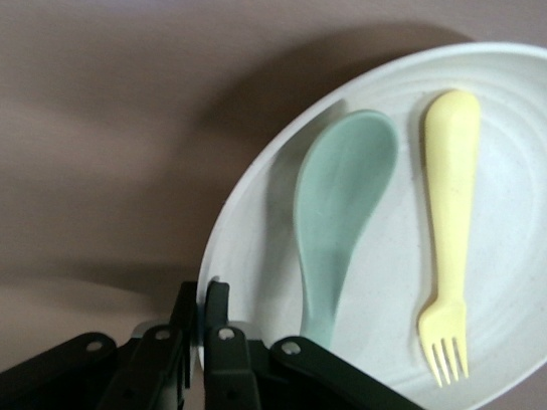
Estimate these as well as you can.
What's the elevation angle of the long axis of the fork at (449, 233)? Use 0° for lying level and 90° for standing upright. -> 0°
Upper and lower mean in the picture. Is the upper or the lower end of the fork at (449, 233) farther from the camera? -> lower
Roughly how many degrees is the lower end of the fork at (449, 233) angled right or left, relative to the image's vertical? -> 2° left
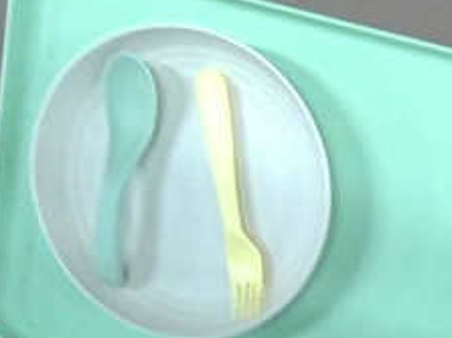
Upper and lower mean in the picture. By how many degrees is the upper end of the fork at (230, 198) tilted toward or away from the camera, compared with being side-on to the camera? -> 8° away
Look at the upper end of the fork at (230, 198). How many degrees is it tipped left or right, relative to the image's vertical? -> 11° left
